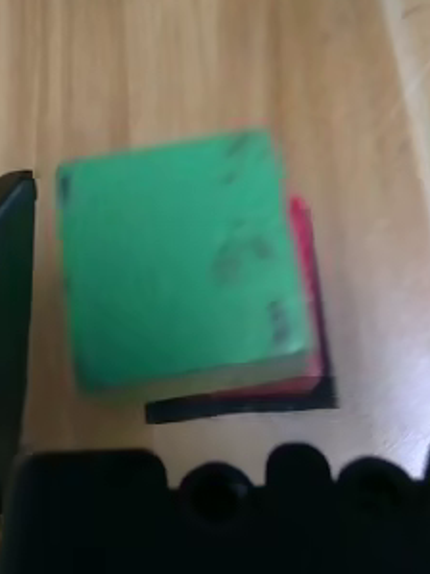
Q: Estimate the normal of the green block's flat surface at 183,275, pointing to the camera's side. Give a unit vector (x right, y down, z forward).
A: [-0.04, -0.20, -0.98]
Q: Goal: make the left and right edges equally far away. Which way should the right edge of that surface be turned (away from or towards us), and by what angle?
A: turn it 5 degrees away from us
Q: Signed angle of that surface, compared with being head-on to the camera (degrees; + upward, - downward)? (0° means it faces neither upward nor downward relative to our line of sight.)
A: 13
